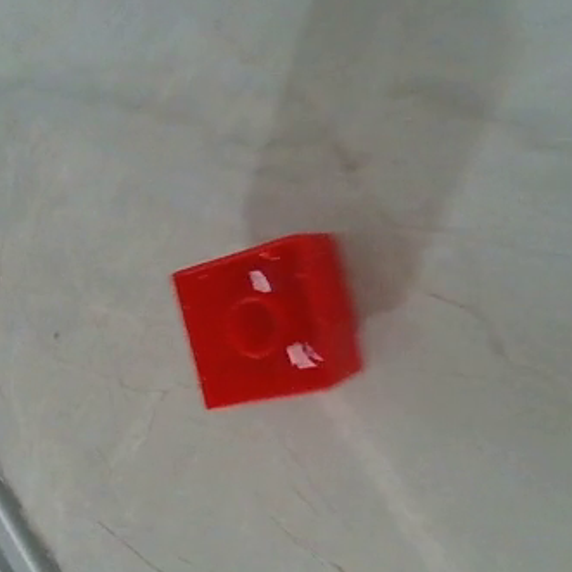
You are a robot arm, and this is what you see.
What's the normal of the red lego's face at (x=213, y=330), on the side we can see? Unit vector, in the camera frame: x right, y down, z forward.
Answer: (-0.41, 0.04, -0.91)
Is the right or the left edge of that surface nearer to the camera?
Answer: right
